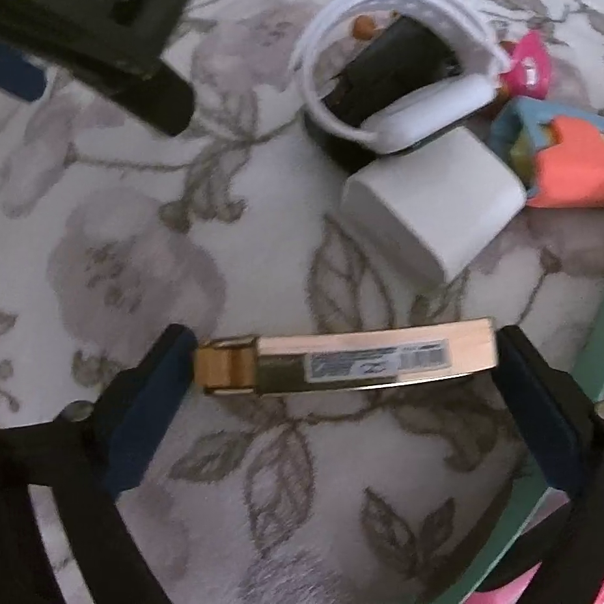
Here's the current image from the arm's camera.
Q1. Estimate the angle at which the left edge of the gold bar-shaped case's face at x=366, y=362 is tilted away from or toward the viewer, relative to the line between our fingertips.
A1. 4 deg toward the viewer.

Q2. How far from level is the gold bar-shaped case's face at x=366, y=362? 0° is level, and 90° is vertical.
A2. 9 deg.

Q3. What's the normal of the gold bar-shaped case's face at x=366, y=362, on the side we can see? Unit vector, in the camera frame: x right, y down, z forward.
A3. [-0.02, -0.08, -1.00]

